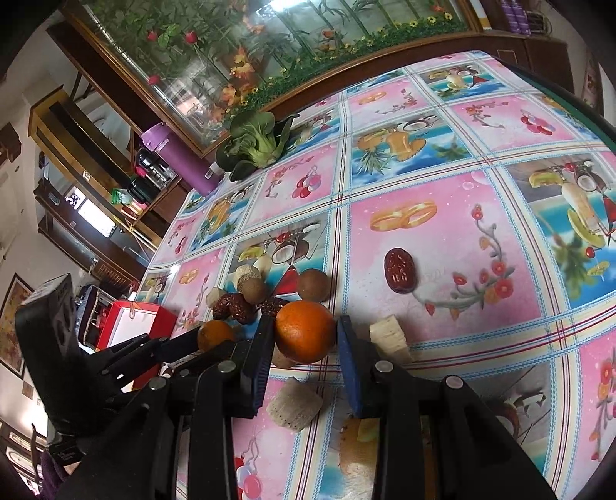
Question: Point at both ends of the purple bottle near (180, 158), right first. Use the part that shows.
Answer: (213, 189) and (147, 127)

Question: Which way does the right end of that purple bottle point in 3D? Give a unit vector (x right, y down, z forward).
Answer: (0.53, 0.55, 0.65)

